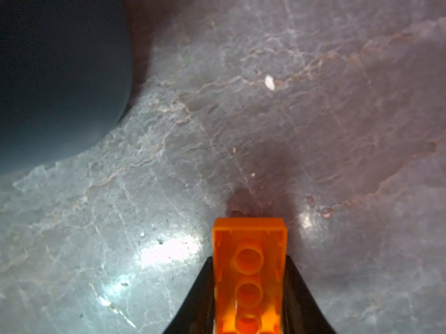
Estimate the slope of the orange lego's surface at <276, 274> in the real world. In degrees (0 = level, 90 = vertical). 4°.
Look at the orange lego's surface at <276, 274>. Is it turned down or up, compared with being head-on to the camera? Down.
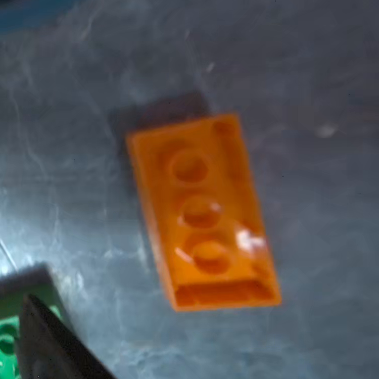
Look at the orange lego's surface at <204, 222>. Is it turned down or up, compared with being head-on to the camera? Down.
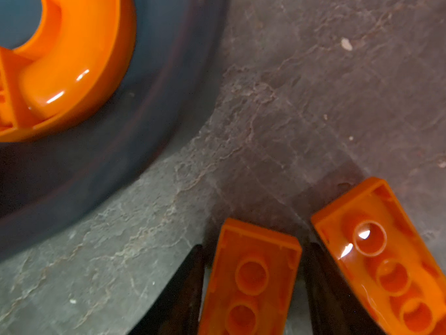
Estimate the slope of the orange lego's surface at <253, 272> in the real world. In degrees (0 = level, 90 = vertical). 6°.
